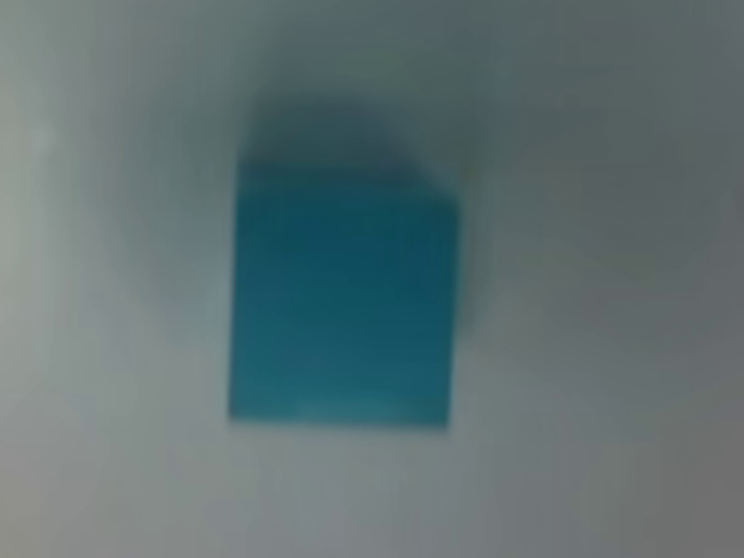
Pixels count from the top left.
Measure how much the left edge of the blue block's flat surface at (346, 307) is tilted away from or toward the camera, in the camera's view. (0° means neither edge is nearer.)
Toward by 7°
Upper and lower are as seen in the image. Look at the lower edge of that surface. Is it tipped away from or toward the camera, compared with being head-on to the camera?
Away
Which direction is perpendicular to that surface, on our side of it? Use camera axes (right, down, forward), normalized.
x=0.14, y=0.13, z=-0.98
